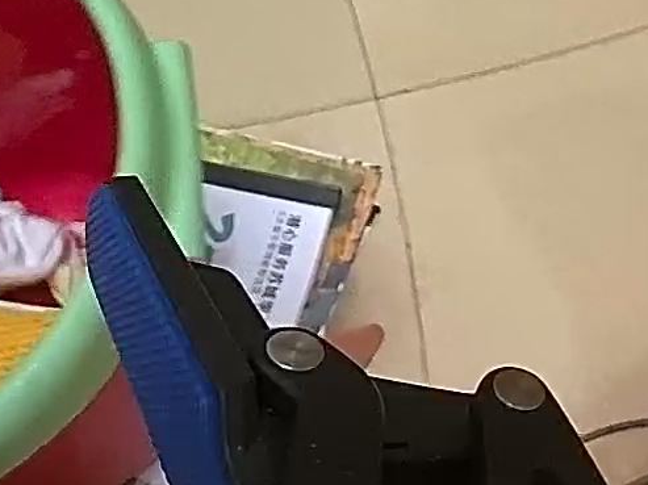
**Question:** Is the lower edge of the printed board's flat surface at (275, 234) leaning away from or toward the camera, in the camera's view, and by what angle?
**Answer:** Toward by 21 degrees.

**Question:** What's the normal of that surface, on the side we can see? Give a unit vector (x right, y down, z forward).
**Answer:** (0.03, -0.35, -0.94)

